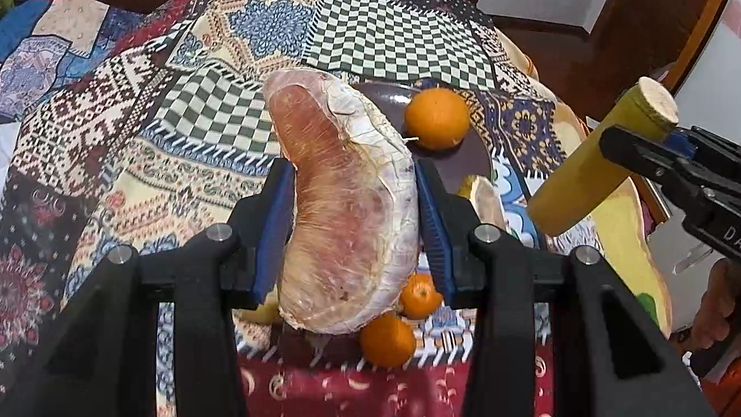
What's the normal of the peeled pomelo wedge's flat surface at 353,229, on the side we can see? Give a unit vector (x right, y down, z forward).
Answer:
[-0.34, -0.08, -0.94]
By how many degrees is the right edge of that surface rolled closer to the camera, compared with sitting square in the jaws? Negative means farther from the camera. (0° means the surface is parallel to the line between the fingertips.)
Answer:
23
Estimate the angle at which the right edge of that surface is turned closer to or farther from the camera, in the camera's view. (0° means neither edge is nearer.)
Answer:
22° closer to the camera
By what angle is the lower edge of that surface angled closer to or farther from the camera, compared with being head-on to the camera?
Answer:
1° closer to the camera
